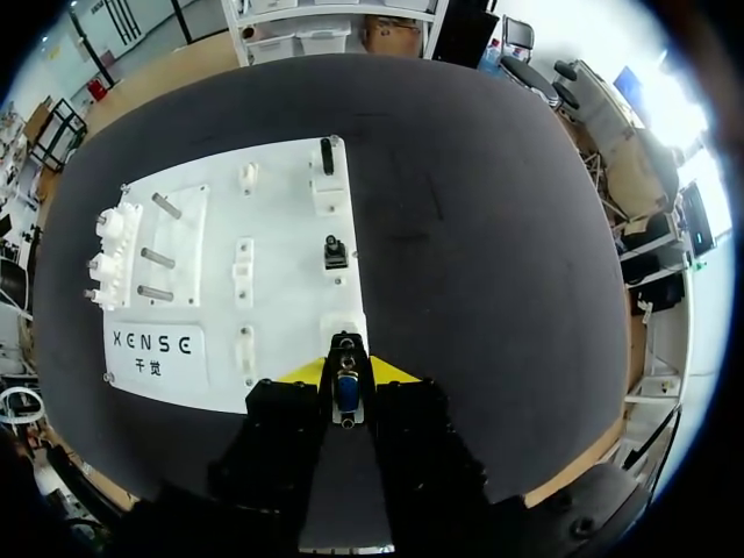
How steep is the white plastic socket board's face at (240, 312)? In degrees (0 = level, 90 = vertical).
2 degrees.
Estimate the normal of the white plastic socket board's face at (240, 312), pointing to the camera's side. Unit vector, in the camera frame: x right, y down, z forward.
[0.15, -0.19, -0.97]
